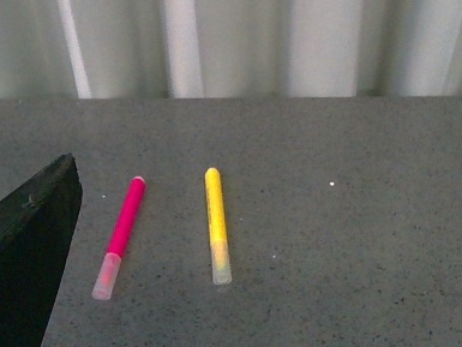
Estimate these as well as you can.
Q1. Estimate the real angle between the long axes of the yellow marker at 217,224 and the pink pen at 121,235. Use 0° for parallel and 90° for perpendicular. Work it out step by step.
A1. Ends: upper 211,168; lower 223,284
Axis, lower to upper (right, down, forward): [-0.11, -0.70, 0.71]
Other ends: upper 140,176; lower 99,299
Other axis, lower to upper: [0.08, -0.70, 0.71]
Result: 11 degrees.

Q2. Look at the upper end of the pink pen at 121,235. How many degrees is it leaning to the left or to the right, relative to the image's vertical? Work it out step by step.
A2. Ends: upper 140,176; lower 99,299
Result: Right by 18 degrees.

